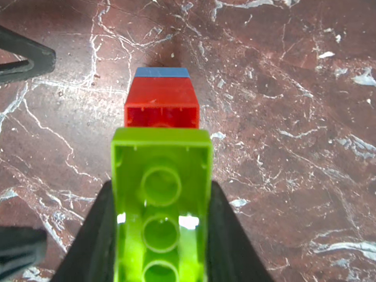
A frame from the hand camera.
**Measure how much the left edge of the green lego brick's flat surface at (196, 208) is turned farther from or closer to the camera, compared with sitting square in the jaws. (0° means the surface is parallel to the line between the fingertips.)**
Farther by 2°

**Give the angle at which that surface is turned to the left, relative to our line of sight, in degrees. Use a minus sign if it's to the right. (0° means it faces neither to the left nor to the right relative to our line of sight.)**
-5

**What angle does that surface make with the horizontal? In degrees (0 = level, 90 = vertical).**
5°

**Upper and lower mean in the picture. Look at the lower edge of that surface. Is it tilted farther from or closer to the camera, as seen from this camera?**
Farther

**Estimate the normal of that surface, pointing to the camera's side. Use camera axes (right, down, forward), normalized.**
x=0.05, y=0.44, z=-0.90

